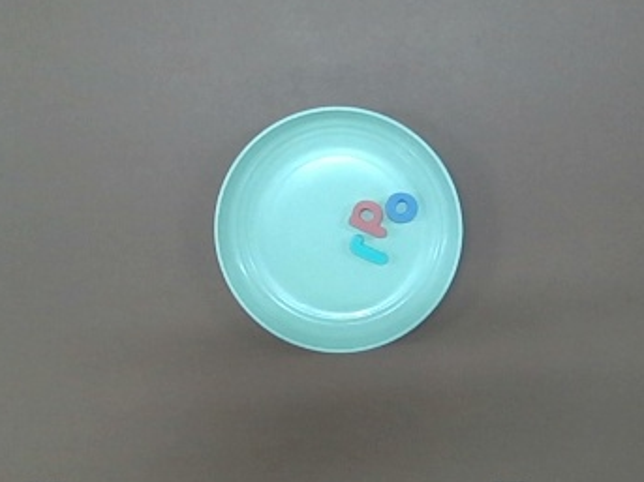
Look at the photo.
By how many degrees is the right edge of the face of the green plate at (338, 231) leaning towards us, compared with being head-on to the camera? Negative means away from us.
3
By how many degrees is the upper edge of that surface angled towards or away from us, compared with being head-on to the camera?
6° towards us
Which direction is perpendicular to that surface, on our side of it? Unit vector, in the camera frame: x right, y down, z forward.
x=-0.07, y=0.12, z=-0.99
